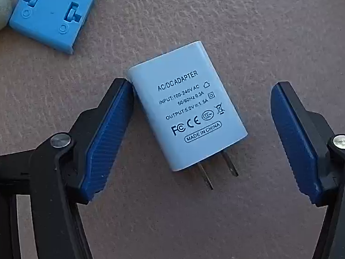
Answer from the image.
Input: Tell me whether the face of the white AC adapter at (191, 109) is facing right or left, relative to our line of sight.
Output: right
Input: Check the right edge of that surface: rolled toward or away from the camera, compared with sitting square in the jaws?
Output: away from the camera
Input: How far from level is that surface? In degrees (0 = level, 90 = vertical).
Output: 2 degrees
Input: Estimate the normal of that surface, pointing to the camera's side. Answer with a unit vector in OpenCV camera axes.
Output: x=0.10, y=0.01, z=-1.00
